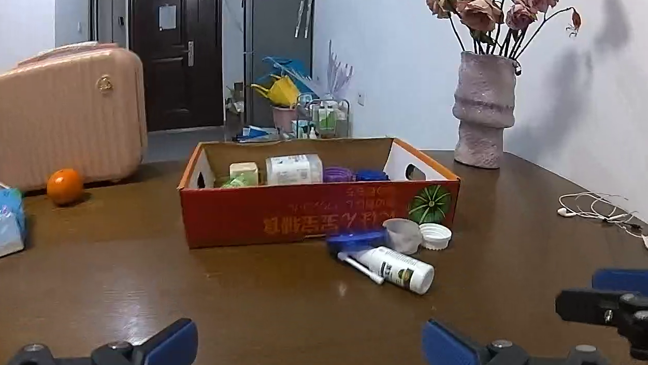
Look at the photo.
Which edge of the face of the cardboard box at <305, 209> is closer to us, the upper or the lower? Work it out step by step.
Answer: Normal (right, down, forward): x=0.20, y=0.37, z=-0.91
Result: Upper.
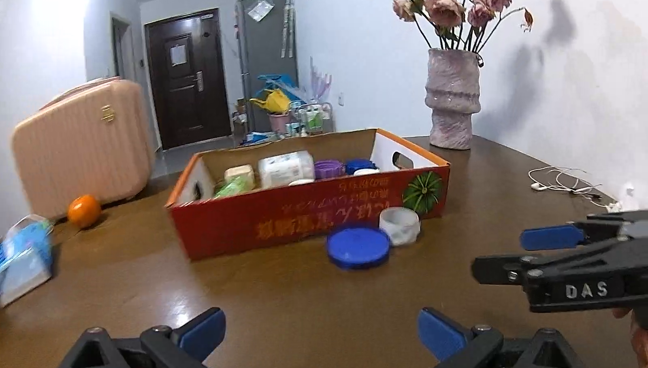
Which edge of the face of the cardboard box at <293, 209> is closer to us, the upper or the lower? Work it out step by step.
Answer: Normal (right, down, forward): x=0.25, y=0.39, z=-0.89
Result: Upper.
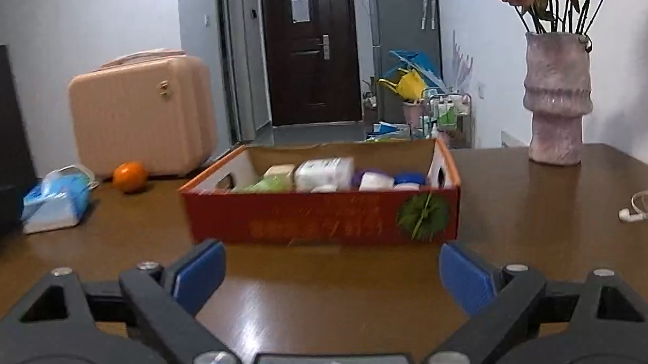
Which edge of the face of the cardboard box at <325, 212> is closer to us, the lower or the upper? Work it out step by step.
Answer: Normal (right, down, forward): x=-0.17, y=0.37, z=-0.91
Result: Upper.
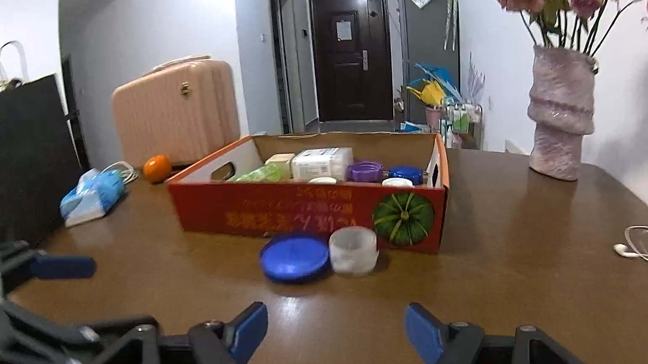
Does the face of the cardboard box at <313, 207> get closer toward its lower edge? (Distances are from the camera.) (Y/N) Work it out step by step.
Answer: Normal (right, down, forward): x=-0.29, y=0.40, z=-0.87
Result: N
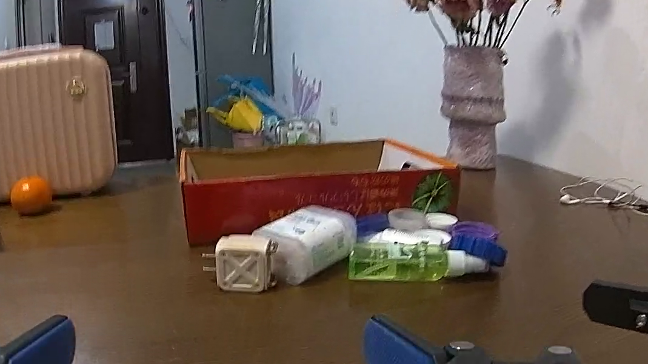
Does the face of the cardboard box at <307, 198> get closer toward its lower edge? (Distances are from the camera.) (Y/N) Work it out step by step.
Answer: Normal (right, down, forward): x=0.29, y=0.27, z=-0.92
Result: N
